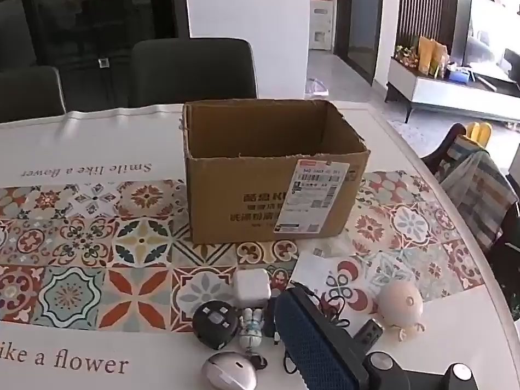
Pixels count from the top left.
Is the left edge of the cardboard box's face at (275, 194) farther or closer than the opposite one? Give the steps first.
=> Normal (right, down, forward): [0.14, 0.67, -0.72]
Result: closer
